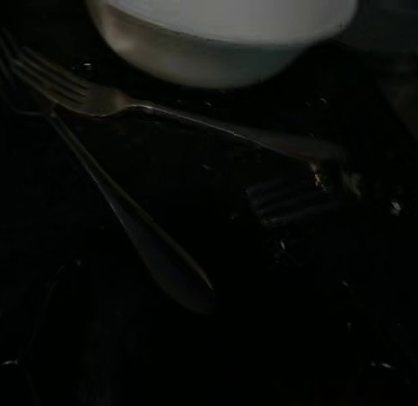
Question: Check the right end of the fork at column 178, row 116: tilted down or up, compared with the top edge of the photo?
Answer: down

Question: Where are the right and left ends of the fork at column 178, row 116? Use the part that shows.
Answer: column 346, row 157 and column 11, row 77

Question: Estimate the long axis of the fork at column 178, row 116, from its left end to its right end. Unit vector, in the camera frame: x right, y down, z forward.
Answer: [0.96, 0.23, 0.18]

